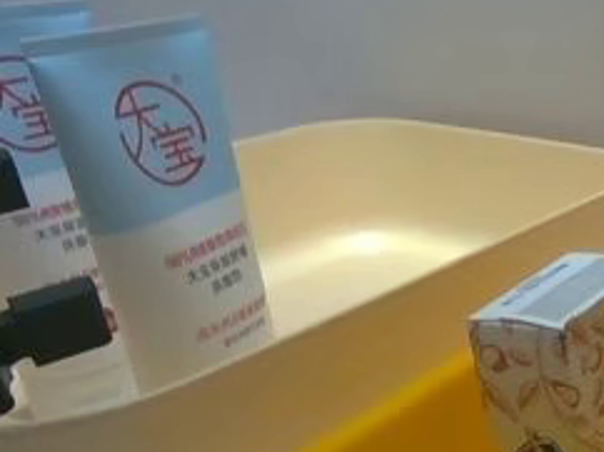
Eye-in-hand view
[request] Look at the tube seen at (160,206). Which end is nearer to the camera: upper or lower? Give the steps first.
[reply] Ends: lower (207,377); upper (111,22)
Axis, upper to lower (right, down, forward): x=0.17, y=0.94, z=0.30
Result: Upper
